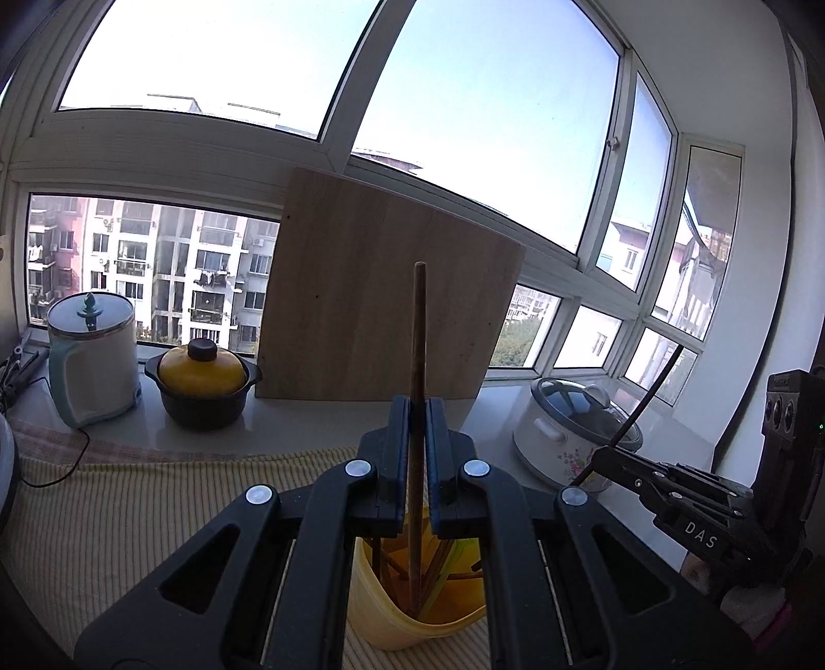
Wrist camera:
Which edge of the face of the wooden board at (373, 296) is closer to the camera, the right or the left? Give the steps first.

Normal (right, down, forward): (0.48, 0.36, -0.80)
Result: The left edge.

